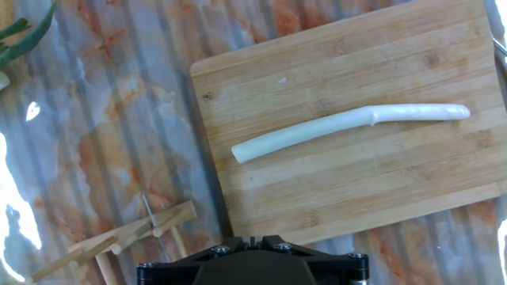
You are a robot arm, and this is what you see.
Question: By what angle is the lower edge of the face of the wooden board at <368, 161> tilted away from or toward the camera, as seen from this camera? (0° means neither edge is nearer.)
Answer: 5° away from the camera

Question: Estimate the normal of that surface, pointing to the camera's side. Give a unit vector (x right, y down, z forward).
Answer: [-0.05, 0.03, -1.00]

